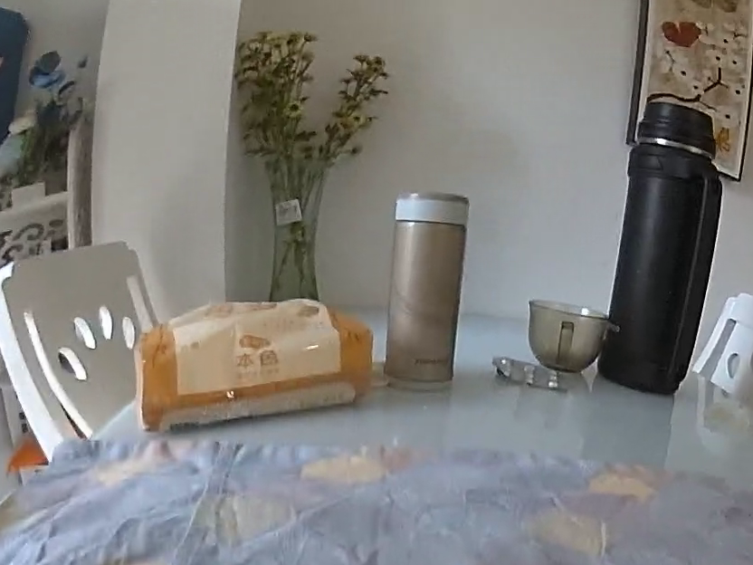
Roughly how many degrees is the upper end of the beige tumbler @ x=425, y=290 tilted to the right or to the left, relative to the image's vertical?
3 deg to the right
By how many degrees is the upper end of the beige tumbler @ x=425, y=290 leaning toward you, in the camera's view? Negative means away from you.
6
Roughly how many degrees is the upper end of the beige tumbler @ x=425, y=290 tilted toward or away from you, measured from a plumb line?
0 deg
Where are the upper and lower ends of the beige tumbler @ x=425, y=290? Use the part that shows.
x=430, y=193 and x=421, y=389
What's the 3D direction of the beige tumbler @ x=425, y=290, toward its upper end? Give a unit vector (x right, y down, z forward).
[0.01, -1.00, -0.10]
